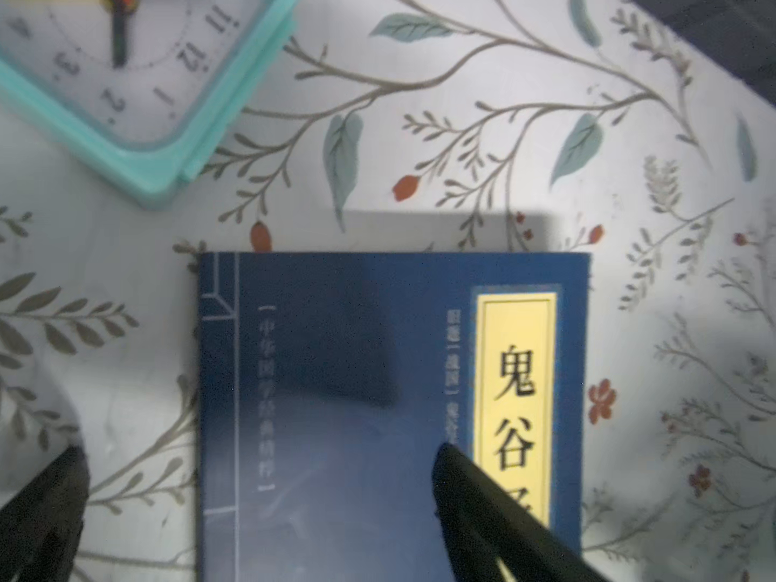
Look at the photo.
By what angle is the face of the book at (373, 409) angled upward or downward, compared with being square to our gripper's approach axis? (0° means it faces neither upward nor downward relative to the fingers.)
upward by 23 degrees
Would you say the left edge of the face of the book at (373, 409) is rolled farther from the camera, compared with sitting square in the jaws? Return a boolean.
false
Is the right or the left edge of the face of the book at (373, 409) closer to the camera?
the left edge
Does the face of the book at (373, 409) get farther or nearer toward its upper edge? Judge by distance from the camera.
nearer
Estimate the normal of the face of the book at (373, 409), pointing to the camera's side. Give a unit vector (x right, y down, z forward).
[0.53, 0.13, -0.84]
